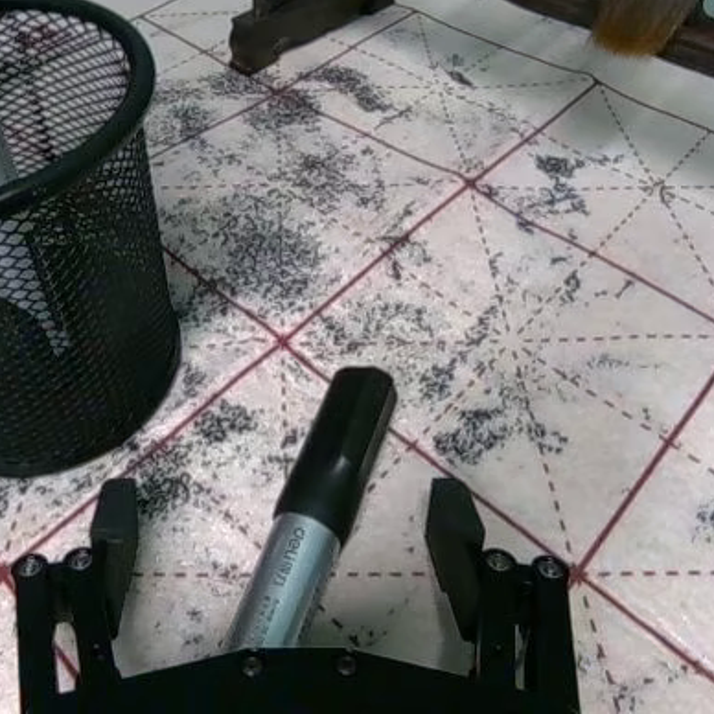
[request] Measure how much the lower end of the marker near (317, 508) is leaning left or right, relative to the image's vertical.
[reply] left by 22°
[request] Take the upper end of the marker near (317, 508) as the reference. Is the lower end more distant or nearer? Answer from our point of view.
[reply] nearer
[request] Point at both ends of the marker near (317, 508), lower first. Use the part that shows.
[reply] (255, 663) and (373, 367)
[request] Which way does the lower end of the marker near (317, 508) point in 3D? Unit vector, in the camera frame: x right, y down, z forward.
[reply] (-0.33, 0.79, -0.51)
